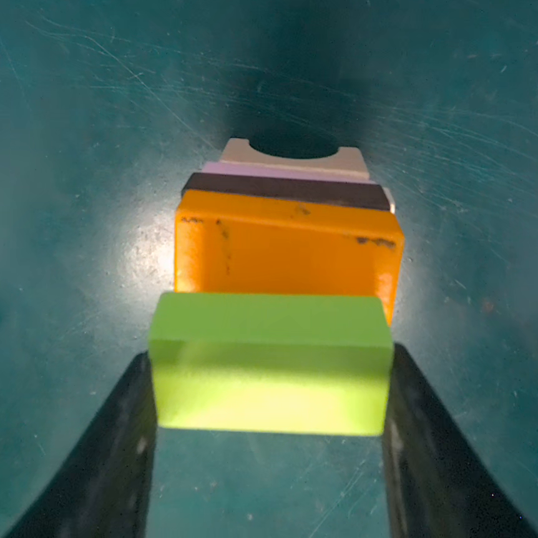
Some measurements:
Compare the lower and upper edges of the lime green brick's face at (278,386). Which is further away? Lower.
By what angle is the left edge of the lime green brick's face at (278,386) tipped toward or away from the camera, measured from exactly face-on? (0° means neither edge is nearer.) 0 degrees.
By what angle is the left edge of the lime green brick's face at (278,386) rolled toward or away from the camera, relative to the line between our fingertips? Away by 4 degrees.
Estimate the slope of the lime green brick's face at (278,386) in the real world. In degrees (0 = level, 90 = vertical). 3 degrees.
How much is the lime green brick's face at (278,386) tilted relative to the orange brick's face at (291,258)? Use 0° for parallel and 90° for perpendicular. 3 degrees.
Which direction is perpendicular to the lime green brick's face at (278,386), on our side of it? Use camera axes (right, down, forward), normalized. (-0.02, 0.53, -0.85)
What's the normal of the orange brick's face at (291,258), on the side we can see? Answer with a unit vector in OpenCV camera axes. (-0.07, 0.53, -0.85)
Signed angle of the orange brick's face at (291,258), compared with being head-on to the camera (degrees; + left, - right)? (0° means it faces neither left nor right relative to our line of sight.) 2
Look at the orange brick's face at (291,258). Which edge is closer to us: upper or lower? Upper.
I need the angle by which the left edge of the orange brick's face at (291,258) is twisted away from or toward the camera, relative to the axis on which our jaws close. Away by 7 degrees.
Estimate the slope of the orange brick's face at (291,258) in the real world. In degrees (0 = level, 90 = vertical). 2 degrees.
